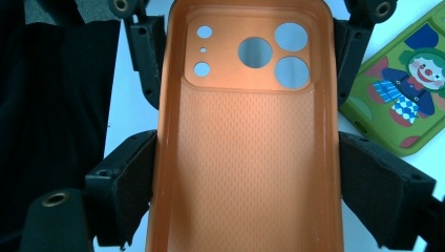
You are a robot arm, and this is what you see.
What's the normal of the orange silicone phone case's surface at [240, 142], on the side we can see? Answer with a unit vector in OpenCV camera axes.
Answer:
x=0.00, y=-0.22, z=-0.98
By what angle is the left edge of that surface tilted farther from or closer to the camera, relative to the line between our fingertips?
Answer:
0°
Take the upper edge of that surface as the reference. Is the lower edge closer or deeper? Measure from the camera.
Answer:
closer
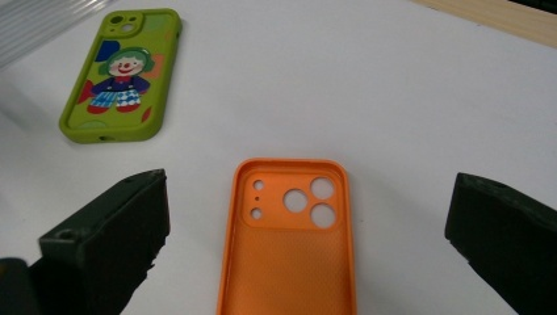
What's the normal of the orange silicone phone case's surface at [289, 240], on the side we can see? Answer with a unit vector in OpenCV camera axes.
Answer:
x=-0.05, y=-0.49, z=-0.87
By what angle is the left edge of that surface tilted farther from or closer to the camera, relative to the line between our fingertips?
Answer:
3° farther
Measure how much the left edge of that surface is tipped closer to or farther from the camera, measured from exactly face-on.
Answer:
1° farther
